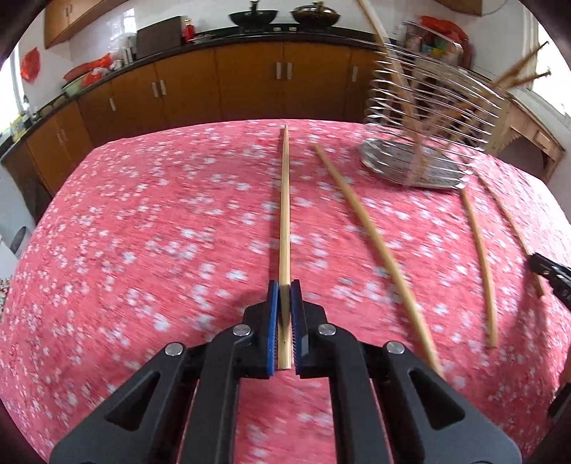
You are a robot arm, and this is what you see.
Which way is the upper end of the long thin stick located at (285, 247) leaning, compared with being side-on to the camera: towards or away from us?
away

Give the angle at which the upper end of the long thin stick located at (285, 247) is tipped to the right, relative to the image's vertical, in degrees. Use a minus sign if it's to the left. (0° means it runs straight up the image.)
0

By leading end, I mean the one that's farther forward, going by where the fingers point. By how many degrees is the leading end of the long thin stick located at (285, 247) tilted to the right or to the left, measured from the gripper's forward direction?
1 degree right

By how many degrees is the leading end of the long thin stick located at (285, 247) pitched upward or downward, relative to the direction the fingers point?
36 degrees up

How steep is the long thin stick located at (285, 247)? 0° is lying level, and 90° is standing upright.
0 degrees

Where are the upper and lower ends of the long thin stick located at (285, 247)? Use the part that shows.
(285, 125) and (284, 369)

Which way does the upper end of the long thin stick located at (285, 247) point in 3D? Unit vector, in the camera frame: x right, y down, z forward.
[0.00, -0.78, 0.62]

